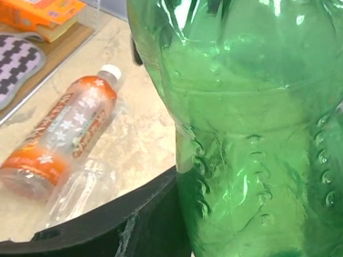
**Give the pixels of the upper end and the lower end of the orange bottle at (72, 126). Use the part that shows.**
(117, 67) and (20, 193)

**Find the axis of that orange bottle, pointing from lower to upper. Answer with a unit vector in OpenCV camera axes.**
(0.31, -0.71, 0.63)

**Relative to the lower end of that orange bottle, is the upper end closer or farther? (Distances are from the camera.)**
farther

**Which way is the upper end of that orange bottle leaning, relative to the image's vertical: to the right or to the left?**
right

